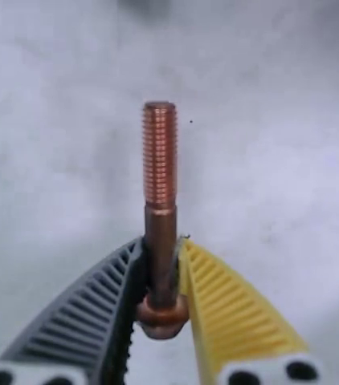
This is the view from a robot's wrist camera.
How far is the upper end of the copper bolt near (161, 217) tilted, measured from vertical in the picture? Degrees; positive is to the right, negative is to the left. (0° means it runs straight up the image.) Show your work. Ends: upper (157, 102); lower (166, 338)
Result: -2
